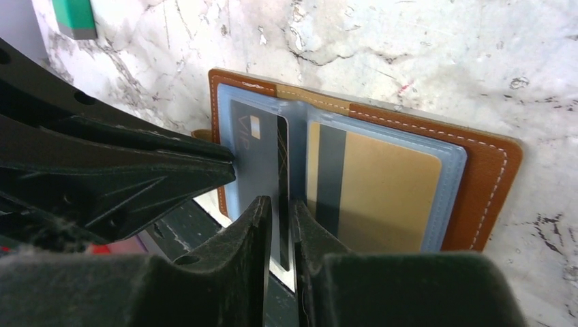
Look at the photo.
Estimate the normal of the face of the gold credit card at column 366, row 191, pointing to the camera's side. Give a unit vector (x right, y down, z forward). (-0.70, 0.27, -0.66)
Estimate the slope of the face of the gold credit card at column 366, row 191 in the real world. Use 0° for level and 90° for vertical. 3°
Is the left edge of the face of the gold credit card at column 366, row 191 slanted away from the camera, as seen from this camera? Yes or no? yes
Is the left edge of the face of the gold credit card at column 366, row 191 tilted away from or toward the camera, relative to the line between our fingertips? away
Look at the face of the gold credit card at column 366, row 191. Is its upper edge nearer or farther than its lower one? nearer
